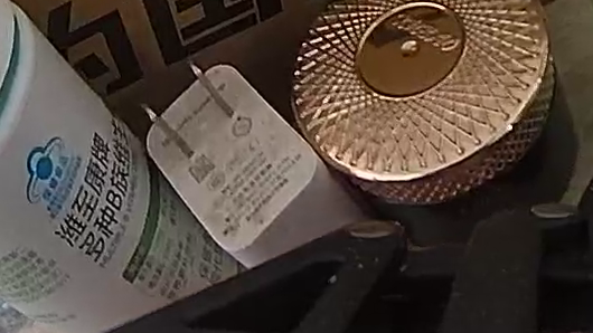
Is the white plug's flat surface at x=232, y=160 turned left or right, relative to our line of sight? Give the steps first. Normal (right, down, forward): (-0.42, -0.45, -0.79)
Result: Left
